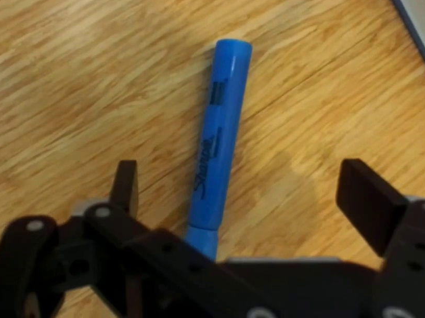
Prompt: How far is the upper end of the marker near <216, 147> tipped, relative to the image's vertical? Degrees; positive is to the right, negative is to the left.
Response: 9

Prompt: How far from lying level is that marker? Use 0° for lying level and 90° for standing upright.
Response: 1°.

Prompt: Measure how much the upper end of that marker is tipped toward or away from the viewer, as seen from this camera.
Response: 2° away.

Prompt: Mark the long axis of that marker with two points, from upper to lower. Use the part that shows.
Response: <234, 39> and <198, 256>

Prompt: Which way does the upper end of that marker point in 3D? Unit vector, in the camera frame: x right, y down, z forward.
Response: [0.17, -0.99, 0.00]

